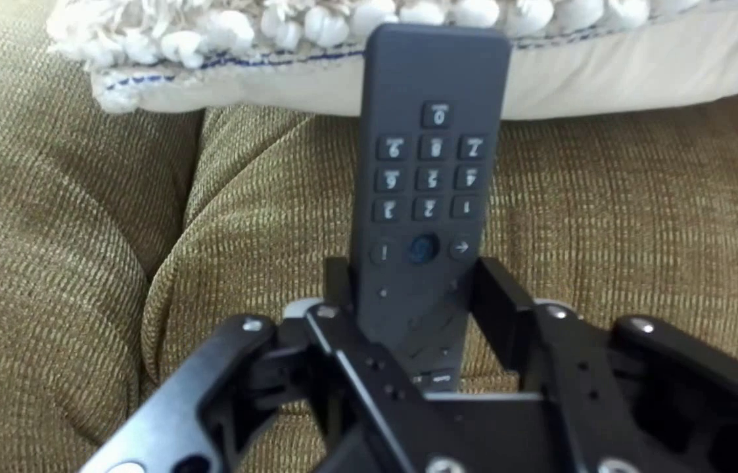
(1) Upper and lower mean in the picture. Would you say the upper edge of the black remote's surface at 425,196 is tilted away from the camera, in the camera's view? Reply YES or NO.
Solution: NO
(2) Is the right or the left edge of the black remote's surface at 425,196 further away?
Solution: the right edge
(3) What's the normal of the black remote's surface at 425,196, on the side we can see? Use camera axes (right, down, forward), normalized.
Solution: [0.26, 0.29, -0.92]
